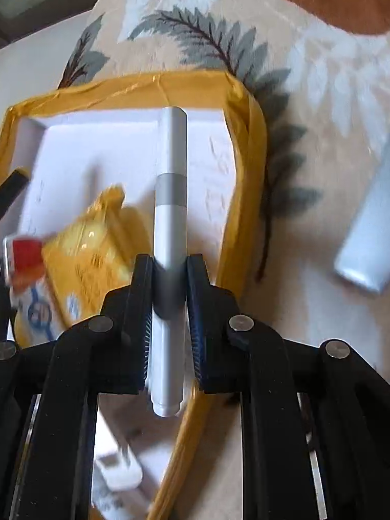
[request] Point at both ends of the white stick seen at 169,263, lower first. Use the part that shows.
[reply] 167,416 and 172,107
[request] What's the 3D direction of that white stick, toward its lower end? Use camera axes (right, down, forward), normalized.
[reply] [-0.01, 1.00, -0.01]
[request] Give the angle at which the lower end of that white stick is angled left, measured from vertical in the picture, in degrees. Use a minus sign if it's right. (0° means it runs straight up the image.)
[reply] 1
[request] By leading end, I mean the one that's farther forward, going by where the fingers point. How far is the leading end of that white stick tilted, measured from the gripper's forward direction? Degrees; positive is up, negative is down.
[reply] 62
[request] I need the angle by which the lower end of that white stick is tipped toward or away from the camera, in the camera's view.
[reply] 0 degrees
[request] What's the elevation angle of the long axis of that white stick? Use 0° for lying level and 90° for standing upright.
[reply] 1 degree
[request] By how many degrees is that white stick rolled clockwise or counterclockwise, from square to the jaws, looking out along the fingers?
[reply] clockwise by 1 degree
